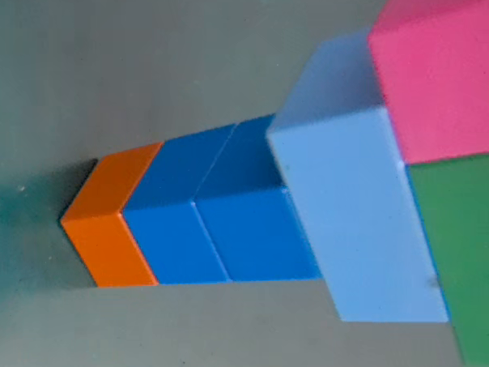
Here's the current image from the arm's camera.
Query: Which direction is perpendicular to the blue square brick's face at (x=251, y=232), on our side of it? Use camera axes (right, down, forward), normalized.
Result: x=-0.38, y=0.54, z=-0.75
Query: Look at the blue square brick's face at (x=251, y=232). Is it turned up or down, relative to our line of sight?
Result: Down
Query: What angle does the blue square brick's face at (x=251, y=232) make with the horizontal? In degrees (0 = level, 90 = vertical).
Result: 85°
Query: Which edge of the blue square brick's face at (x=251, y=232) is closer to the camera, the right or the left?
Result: Right
